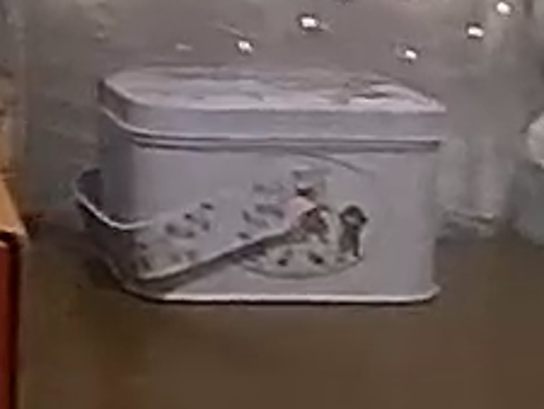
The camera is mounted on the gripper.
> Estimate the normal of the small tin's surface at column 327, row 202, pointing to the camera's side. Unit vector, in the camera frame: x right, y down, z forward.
(0.30, 0.15, -0.94)
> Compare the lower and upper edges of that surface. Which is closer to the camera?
Upper
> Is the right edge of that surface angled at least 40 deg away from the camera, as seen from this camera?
No
